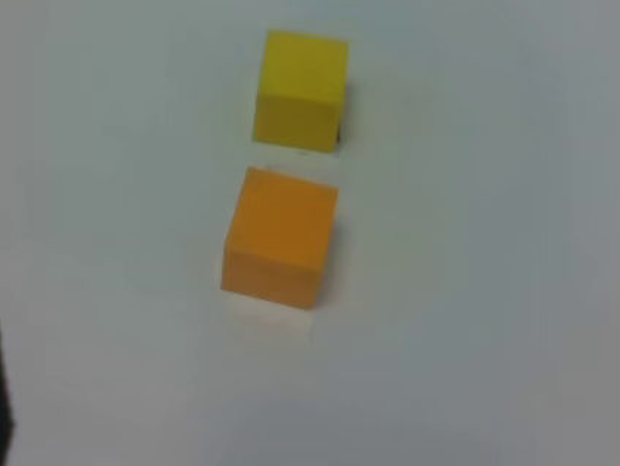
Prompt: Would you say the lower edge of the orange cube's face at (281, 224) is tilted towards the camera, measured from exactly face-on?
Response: Yes.

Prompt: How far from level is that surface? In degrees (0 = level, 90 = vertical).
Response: 3°.

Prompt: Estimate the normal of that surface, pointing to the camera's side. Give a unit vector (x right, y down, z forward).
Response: (0.13, -0.46, -0.88)

